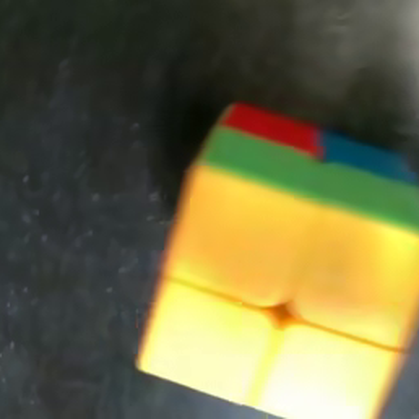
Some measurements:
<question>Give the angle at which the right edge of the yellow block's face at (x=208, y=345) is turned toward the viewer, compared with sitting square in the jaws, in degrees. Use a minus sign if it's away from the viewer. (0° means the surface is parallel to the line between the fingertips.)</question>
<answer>6</answer>
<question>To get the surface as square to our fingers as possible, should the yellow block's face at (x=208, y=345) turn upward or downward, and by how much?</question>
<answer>Turn it downward by 15°.</answer>
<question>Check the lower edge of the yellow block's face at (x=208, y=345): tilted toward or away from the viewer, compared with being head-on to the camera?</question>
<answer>Away from the viewer.</answer>
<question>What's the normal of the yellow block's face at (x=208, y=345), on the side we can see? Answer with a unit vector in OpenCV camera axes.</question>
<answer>(-0.18, 0.37, -0.91)</answer>
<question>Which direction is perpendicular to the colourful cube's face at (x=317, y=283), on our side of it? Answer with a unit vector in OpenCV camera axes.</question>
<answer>(-0.16, 0.38, -0.91)</answer>
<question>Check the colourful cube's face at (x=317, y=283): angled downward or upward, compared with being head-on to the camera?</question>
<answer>Downward.</answer>
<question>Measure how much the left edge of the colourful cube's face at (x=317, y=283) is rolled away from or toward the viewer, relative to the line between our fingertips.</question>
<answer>Away from the viewer by 6°.</answer>
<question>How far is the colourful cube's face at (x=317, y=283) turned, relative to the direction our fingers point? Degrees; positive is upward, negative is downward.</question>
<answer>14</answer>
